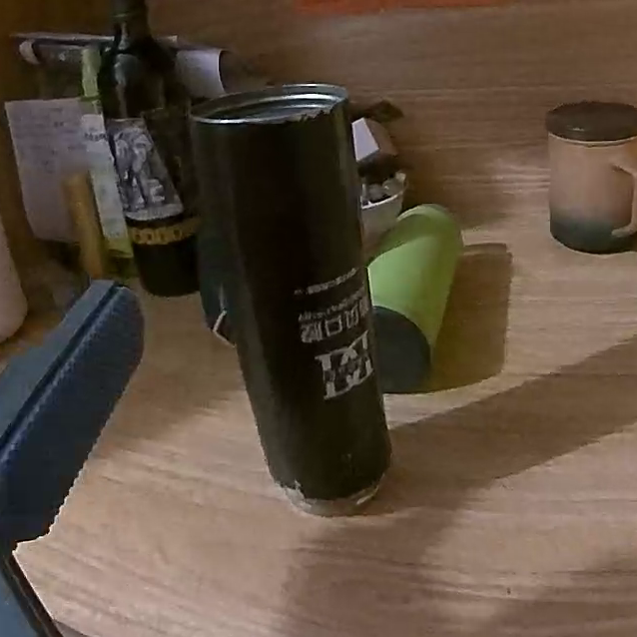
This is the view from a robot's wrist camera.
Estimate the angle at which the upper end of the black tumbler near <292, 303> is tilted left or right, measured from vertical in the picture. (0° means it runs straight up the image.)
11 degrees left.
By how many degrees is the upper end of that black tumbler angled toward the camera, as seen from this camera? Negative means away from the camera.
33
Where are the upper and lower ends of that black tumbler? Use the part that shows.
<255, 89> and <341, 512>
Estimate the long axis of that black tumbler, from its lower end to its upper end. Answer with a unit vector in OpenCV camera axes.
[-0.15, -0.85, -0.51]
